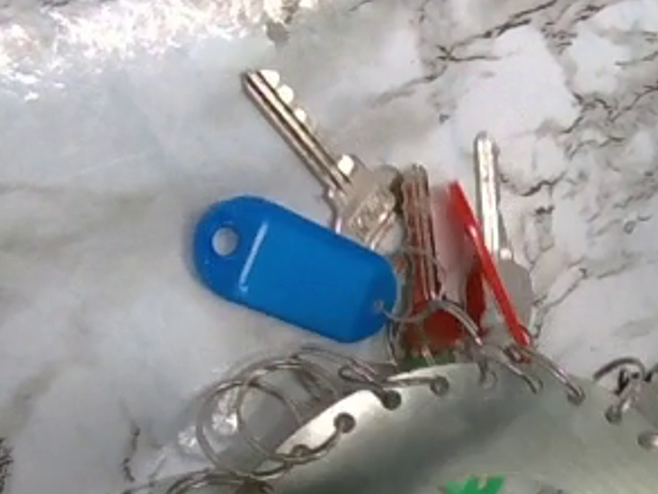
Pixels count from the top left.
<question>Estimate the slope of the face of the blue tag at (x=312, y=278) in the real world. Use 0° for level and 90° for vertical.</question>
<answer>4 degrees</answer>
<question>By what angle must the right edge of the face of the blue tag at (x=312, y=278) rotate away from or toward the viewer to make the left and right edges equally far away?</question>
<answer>turn it 30 degrees toward the viewer</answer>
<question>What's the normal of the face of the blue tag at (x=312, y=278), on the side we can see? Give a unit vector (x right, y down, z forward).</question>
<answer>[0.51, 0.07, -0.86]</answer>
